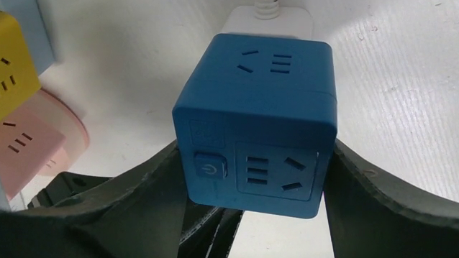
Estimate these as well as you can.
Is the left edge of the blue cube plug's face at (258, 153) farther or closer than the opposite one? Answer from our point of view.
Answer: farther
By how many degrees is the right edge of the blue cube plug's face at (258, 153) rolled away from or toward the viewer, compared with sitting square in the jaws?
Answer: toward the viewer by 8 deg
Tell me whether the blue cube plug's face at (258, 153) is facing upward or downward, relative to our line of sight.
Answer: downward
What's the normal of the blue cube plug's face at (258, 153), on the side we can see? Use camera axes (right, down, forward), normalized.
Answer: (-0.21, 0.62, -0.75)
